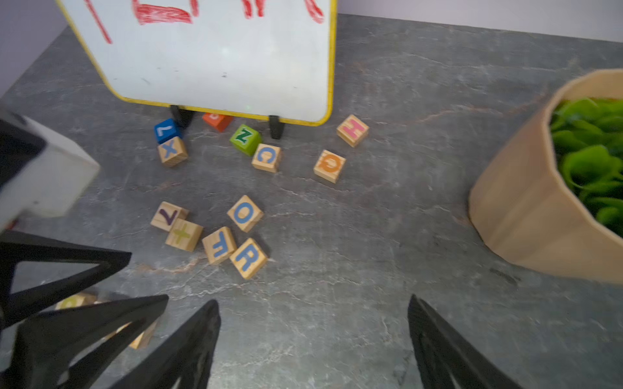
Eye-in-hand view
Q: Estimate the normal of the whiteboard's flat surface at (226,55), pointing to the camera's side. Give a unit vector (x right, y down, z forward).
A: (-0.25, 0.66, -0.70)
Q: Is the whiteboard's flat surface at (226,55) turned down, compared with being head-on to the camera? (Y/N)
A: Y
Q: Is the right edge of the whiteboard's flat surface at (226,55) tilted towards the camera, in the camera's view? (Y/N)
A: Y
